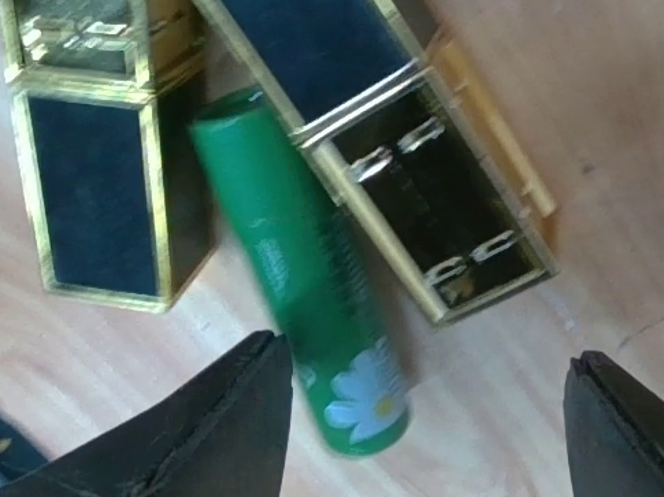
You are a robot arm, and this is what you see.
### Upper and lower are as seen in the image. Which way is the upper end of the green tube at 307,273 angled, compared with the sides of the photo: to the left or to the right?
To the left

